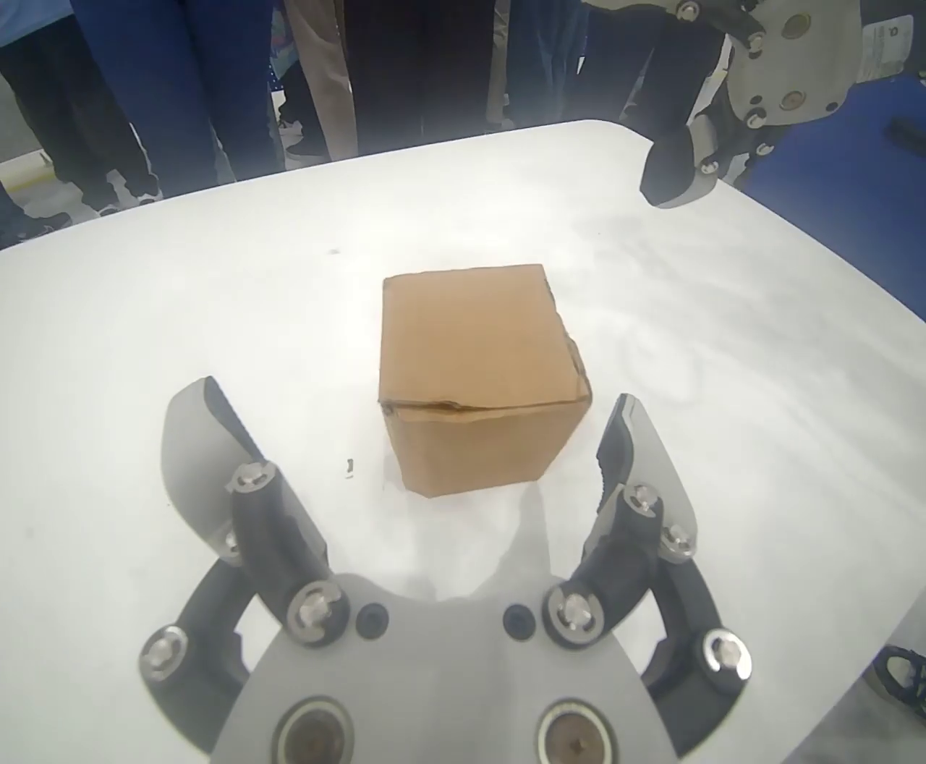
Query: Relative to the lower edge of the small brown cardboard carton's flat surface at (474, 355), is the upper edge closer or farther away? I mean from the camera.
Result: Farther away.
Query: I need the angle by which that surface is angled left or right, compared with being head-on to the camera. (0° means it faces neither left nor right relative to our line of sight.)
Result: 5 degrees right.
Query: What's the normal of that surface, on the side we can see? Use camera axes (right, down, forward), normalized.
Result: [0.04, -0.56, -0.83]
